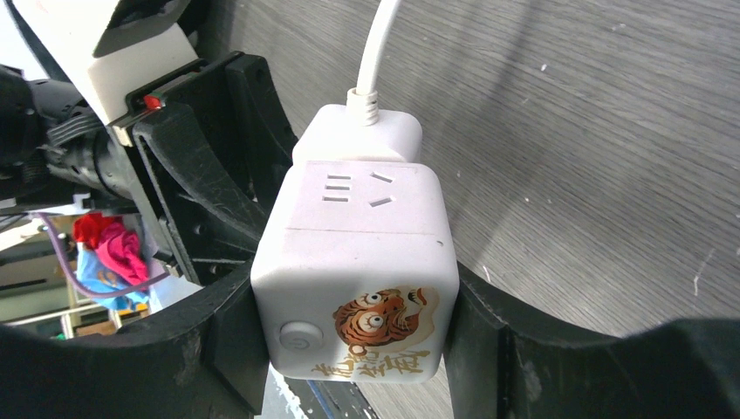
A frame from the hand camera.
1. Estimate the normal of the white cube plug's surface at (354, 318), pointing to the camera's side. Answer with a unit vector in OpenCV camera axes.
[0.00, 0.51, -0.86]
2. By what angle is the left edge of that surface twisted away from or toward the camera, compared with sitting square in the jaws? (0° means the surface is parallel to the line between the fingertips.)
1 degree away.
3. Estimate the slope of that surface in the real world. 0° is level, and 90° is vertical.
50 degrees.
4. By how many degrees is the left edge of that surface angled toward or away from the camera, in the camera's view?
3 degrees away.
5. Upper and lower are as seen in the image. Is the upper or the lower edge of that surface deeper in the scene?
Lower.
